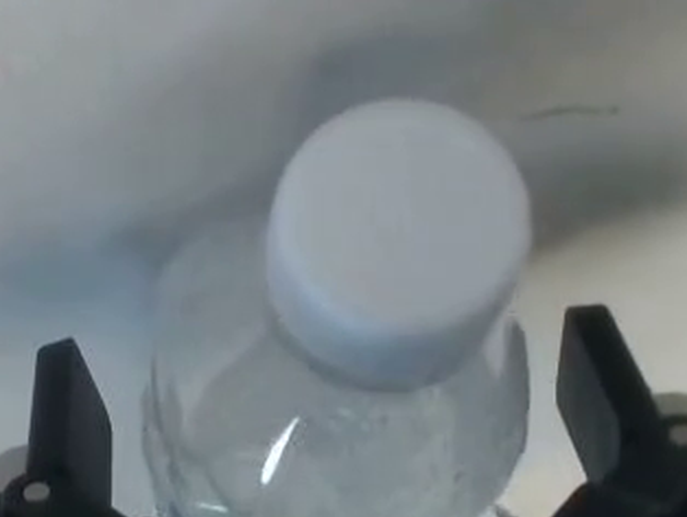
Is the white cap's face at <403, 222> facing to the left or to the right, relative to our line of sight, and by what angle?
right by 6°

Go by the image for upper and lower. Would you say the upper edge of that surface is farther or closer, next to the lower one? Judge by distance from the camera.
farther

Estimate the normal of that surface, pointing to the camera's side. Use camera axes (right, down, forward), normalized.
(0.06, -0.35, -0.93)

